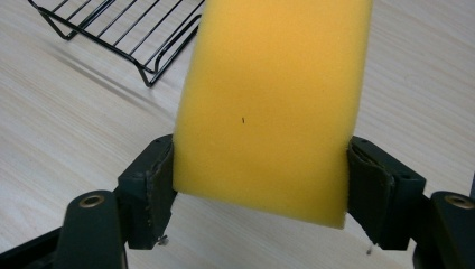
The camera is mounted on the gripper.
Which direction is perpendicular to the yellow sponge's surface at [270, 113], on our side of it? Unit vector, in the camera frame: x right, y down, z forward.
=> (-0.03, -0.06, -1.00)
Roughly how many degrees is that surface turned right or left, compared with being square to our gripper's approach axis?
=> left by 2°
